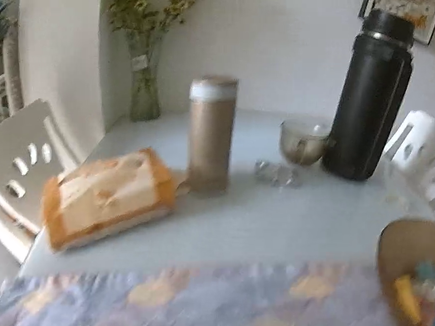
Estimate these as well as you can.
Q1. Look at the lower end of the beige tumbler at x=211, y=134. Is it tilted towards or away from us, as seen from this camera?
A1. away from us

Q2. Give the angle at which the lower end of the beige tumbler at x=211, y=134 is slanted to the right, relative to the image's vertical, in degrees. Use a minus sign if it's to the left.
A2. -5

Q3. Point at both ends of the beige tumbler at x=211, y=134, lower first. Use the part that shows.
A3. x=207, y=193 and x=216, y=76

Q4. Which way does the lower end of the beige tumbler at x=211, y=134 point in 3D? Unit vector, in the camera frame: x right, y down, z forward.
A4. [-0.05, 0.89, 0.45]

